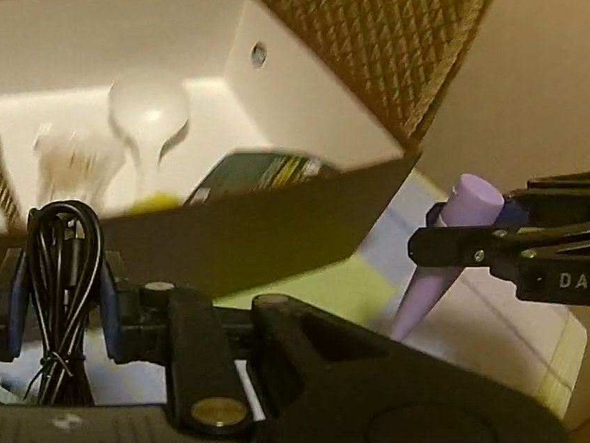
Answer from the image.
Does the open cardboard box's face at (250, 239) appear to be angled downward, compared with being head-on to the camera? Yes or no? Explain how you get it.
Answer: Normal (right, down, forward): (0.52, 0.75, -0.41)
Result: yes
